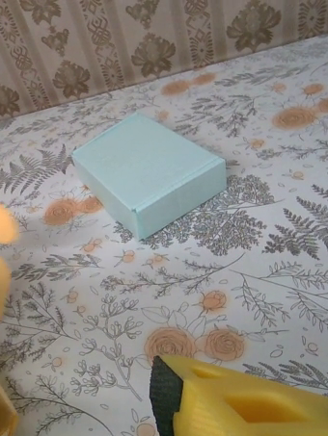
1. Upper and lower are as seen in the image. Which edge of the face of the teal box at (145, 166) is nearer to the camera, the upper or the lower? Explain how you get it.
Normal (right, down, forward): x=-0.19, y=-0.67, z=-0.72
Result: lower
